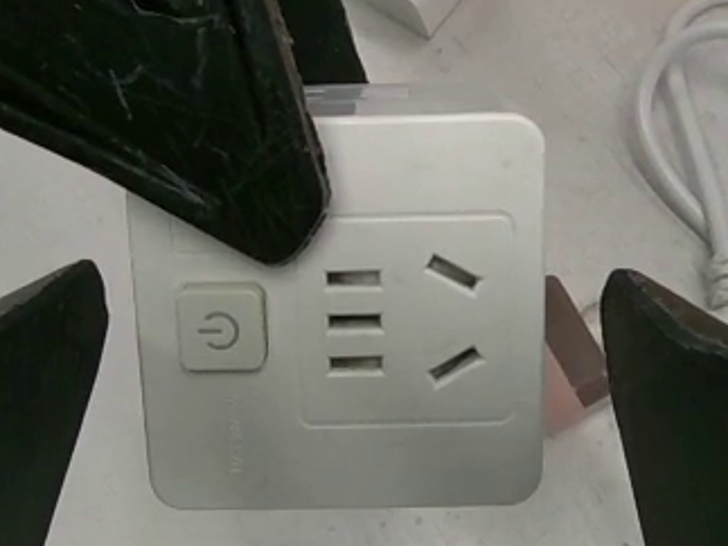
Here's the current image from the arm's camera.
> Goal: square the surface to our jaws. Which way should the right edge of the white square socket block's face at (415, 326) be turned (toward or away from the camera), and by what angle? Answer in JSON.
{"turn": "away", "degrees": 1}
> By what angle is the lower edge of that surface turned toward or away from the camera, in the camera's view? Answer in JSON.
{"direction": "away", "degrees": 19}
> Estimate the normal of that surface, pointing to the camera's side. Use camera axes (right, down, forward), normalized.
(-0.04, 0.26, -0.96)
